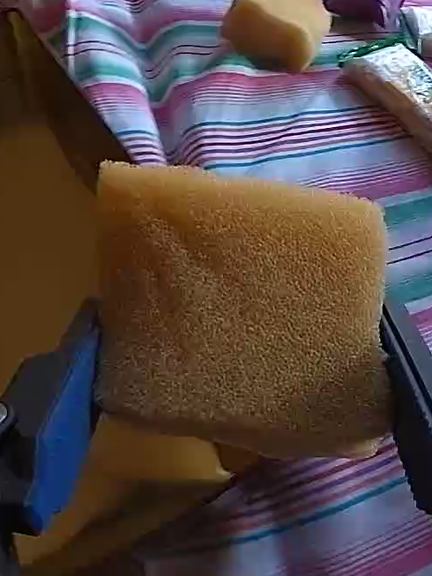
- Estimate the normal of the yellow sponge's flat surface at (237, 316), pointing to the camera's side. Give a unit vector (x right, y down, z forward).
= [-0.01, -0.21, -0.98]
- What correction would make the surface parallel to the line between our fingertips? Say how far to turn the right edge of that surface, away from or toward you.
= turn it 1 degree toward me
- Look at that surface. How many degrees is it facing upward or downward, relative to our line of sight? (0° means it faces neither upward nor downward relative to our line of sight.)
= 9 degrees up
